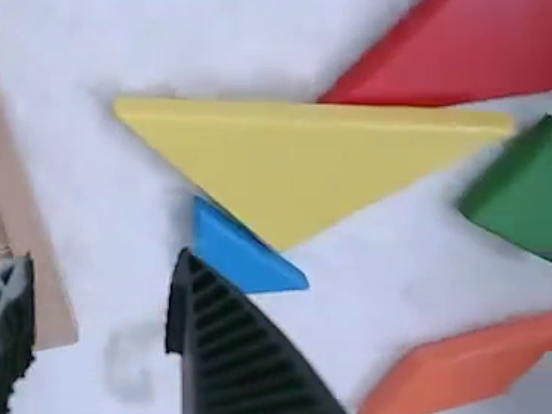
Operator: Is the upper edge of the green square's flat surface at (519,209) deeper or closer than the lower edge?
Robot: Closer
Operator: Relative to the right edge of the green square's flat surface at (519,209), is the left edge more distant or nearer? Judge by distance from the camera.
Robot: Nearer
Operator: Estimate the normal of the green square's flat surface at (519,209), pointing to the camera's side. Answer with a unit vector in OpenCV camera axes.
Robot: x=0.21, y=0.58, z=-0.79
